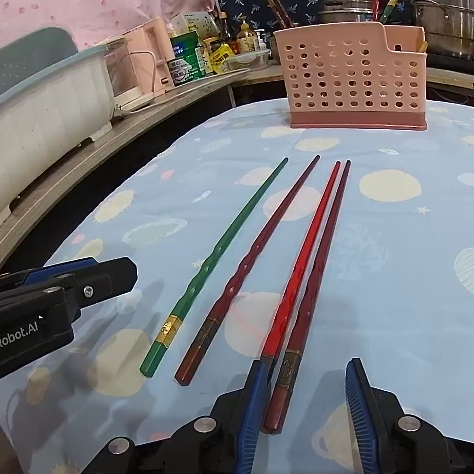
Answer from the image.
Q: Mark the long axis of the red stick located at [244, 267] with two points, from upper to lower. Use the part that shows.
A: [318, 155] and [179, 384]
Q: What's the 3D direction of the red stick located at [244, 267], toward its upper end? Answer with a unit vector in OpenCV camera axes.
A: [0.45, -0.64, 0.62]
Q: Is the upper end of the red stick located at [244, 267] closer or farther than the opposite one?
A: farther
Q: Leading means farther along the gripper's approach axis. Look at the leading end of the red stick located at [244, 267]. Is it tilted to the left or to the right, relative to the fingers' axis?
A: right
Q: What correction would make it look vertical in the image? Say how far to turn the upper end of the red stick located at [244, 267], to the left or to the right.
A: turn it left by 31°
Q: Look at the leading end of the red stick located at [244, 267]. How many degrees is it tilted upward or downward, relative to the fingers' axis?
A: up by 39°
